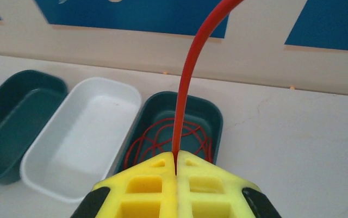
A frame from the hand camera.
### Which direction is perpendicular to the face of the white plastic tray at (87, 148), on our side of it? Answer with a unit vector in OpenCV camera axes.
[-0.01, -0.48, -0.88]

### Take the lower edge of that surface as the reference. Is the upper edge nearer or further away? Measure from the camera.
further away

